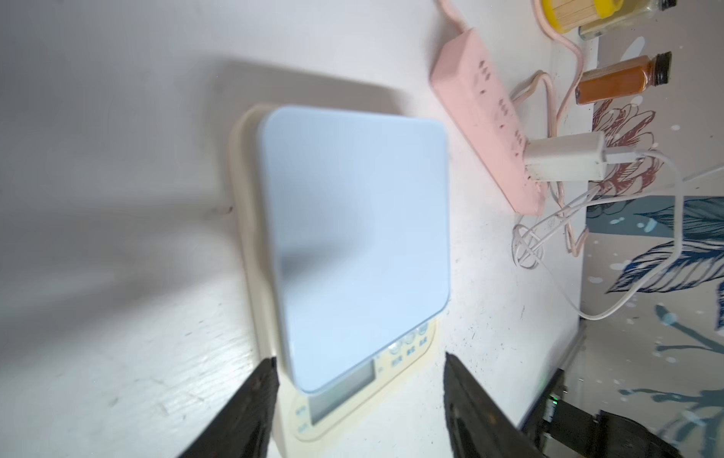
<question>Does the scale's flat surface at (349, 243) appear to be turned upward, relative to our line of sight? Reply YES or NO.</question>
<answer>NO</answer>
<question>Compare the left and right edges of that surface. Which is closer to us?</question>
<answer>the left edge</answer>
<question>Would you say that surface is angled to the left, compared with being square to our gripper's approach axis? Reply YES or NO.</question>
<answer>NO</answer>
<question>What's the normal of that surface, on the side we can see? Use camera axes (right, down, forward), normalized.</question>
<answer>(0.62, 0.09, -0.78)</answer>
